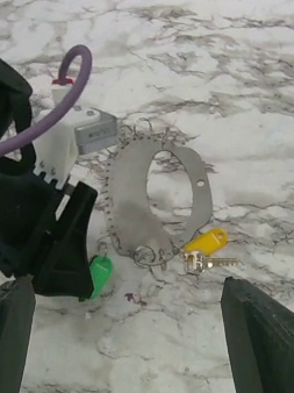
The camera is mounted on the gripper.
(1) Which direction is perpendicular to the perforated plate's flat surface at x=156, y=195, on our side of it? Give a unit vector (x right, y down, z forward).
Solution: (-0.17, -0.54, -0.82)
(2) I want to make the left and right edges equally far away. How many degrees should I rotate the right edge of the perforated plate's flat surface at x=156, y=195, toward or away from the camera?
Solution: turn it 11° away from the camera
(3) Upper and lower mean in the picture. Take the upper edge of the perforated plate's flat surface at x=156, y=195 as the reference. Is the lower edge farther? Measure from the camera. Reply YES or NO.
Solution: NO
